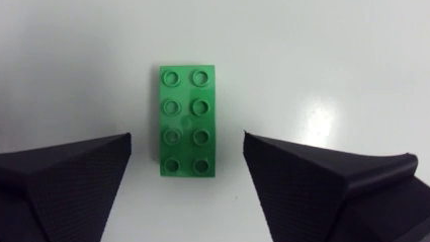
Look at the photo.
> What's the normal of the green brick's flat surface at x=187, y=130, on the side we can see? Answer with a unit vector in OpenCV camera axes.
(0.01, 0.04, -1.00)
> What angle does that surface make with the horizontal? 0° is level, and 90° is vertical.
1°
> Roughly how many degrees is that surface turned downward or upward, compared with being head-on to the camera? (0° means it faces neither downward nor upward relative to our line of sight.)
5° down
